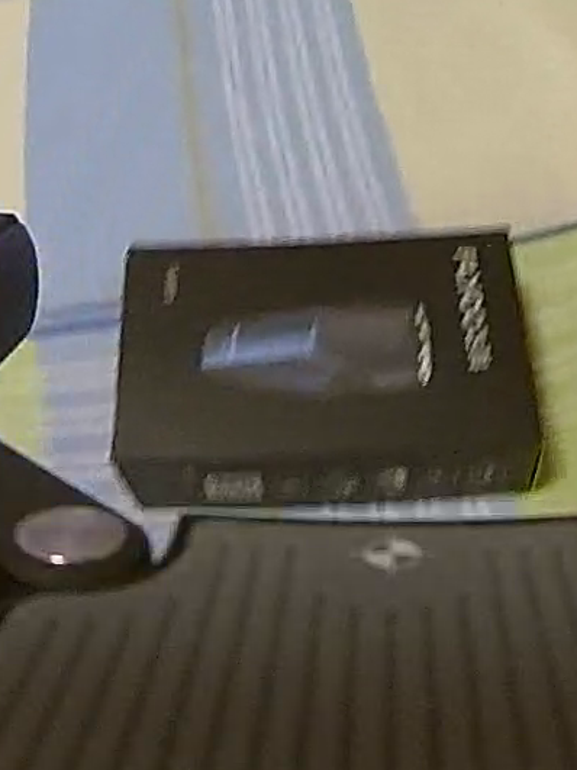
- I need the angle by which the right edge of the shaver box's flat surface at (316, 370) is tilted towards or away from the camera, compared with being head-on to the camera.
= towards by 2°
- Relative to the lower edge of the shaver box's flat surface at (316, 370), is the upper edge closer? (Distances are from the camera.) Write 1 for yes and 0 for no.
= 0
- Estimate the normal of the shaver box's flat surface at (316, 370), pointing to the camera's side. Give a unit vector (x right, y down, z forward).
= x=-0.06, y=-0.43, z=-0.90
